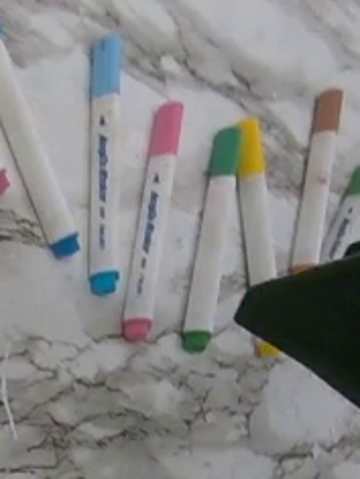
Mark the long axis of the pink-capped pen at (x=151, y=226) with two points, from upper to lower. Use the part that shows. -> (x=171, y=102) and (x=132, y=340)
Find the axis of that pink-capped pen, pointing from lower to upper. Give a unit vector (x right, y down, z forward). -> (0.09, -0.82, 0.56)
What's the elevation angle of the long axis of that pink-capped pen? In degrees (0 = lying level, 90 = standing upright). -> 0°
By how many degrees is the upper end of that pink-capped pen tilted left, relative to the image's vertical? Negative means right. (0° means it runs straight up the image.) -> -9
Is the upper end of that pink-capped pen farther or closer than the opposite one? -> farther
